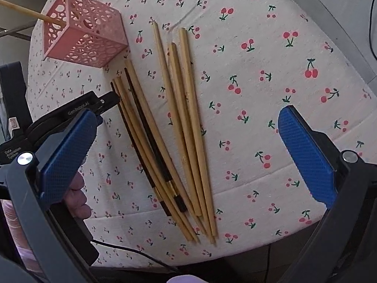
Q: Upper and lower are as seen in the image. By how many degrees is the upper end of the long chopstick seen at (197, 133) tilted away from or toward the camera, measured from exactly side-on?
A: 3° toward the camera
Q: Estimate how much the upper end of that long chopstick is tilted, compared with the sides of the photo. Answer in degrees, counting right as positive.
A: -9
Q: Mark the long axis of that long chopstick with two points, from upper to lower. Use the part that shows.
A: (181, 28) and (214, 237)
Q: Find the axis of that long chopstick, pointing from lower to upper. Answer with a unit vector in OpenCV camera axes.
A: (-0.15, -0.99, -0.06)
